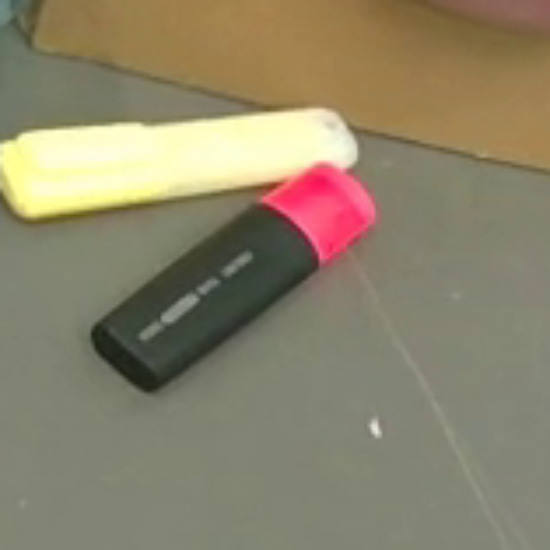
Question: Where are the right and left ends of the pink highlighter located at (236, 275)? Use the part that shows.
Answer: (359, 182) and (112, 368)

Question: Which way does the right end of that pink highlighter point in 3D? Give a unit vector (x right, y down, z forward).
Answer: (0.60, -0.47, 0.64)

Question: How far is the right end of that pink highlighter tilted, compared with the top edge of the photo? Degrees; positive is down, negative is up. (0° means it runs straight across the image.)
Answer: -37

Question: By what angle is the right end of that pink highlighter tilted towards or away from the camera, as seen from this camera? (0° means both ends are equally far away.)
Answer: 39 deg away from the camera

